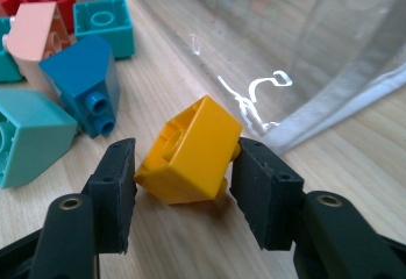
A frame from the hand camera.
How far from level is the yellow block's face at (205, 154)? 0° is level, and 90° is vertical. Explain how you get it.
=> Normal (right, down, forward): x=0.55, y=-0.25, z=-0.80
Up: x=0.13, y=-0.53, z=-0.84
Result: 29°
